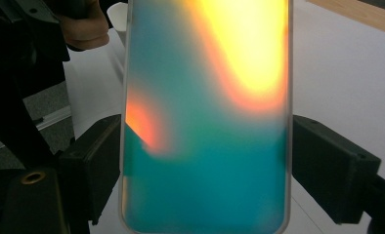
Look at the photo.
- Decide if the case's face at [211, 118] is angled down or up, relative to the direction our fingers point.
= up
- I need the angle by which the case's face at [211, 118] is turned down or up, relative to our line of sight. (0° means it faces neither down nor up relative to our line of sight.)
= 3 degrees up
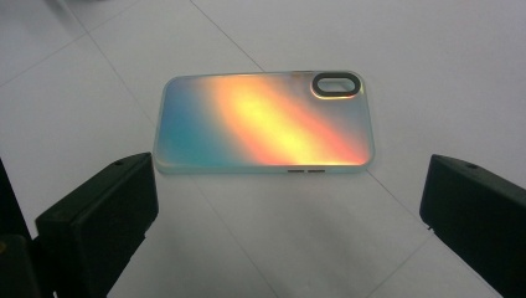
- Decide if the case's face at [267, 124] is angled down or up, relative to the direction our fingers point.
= up
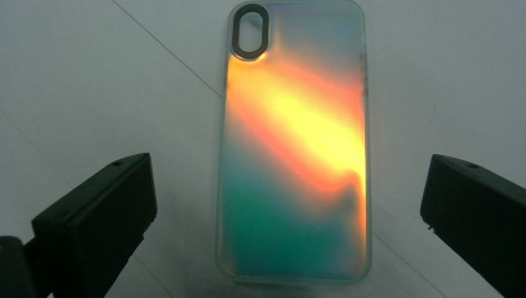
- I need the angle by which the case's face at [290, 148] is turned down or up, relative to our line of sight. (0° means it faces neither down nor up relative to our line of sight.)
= 9 degrees up
